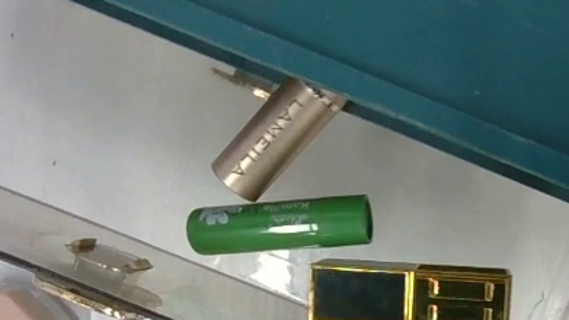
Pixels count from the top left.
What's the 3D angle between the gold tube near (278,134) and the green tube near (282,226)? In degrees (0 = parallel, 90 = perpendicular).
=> 40°
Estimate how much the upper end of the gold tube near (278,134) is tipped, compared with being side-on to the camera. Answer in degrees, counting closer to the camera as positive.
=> 7
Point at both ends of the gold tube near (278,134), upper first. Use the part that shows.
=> (329,81) and (226,187)
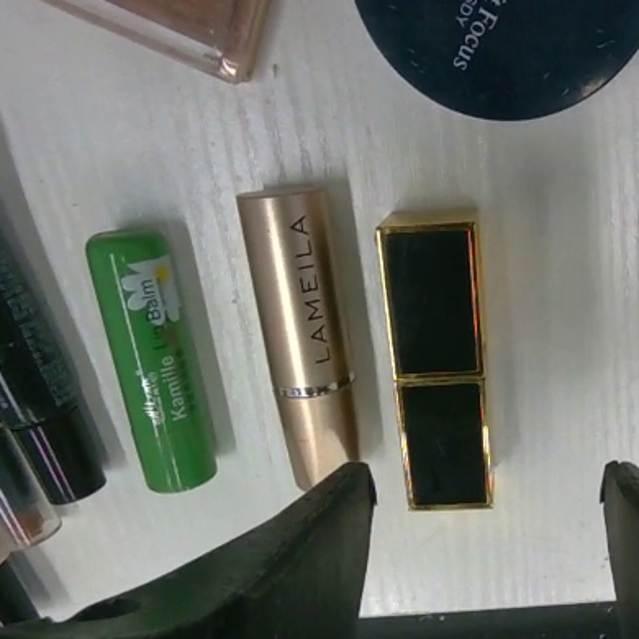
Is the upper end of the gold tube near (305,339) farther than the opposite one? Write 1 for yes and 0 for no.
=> 0
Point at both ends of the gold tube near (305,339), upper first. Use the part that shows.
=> (276,187) and (333,484)
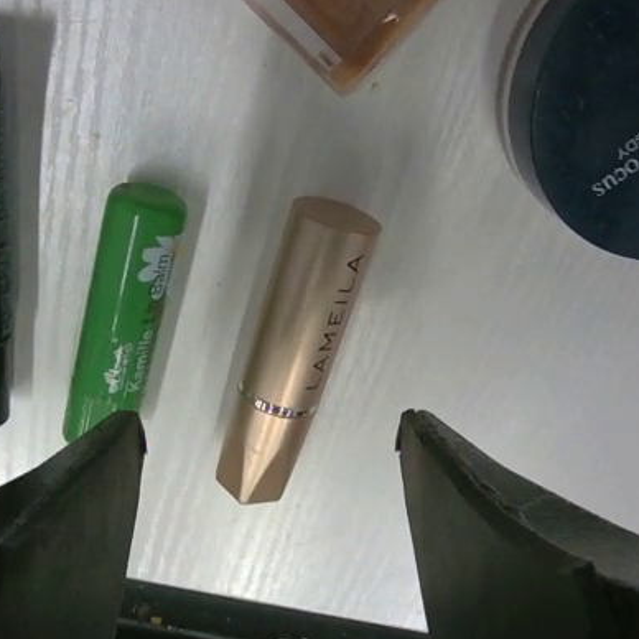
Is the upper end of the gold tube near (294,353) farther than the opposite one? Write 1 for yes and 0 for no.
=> 0
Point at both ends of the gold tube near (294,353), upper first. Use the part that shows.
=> (340,202) and (248,504)
